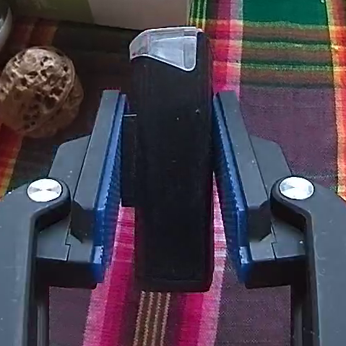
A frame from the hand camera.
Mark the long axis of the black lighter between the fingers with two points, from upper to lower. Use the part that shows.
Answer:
(163,28) and (173,292)
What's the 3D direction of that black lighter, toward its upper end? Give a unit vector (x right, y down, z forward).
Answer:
[-0.04, -1.00, -0.07]
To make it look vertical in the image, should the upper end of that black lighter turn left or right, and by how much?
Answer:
Turn it right by 2°
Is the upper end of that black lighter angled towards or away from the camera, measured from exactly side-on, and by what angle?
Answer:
Towards by 3°
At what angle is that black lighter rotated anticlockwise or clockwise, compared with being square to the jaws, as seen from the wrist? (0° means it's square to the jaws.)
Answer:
Anticlockwise by 3°
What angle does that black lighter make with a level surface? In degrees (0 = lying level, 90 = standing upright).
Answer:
21°
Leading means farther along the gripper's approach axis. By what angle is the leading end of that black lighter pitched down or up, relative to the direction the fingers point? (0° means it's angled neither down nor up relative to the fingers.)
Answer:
Up by 56°
